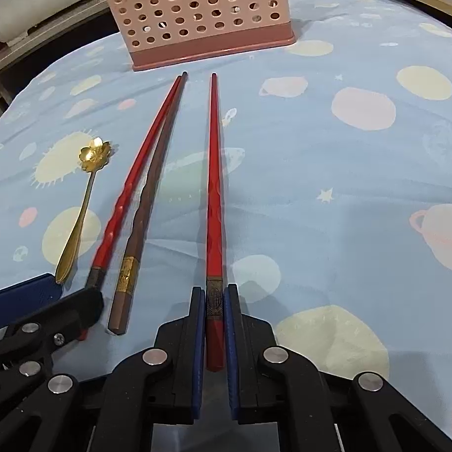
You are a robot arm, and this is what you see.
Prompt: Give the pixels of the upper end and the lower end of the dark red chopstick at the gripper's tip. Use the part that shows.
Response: (214,73) and (214,371)

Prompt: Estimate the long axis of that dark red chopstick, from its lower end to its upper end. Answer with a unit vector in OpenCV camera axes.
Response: (-0.02, -0.79, 0.61)

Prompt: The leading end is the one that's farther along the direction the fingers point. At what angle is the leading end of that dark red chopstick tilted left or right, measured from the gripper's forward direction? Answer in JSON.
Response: {"direction": "none", "degrees": 0}

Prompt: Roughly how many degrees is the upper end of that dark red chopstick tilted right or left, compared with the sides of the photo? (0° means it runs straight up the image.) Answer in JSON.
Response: {"direction": "none", "degrees": 0}

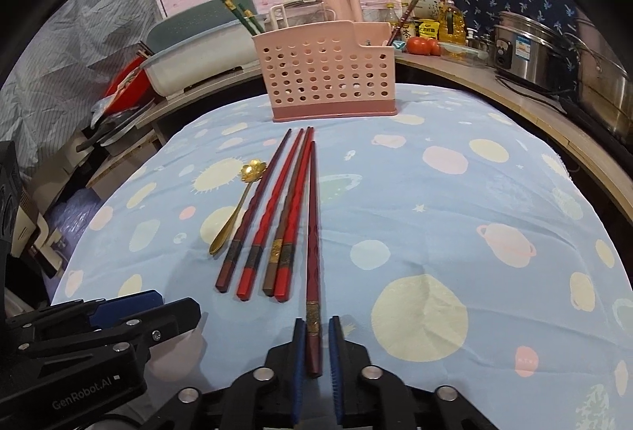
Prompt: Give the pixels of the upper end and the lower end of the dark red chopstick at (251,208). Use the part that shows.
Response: (290,129) and (219,292)

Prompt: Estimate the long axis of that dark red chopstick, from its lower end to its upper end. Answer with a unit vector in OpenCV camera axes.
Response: (0.11, -0.67, 0.73)

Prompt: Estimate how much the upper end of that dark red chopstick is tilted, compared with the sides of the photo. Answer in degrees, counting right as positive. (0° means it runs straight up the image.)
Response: 24

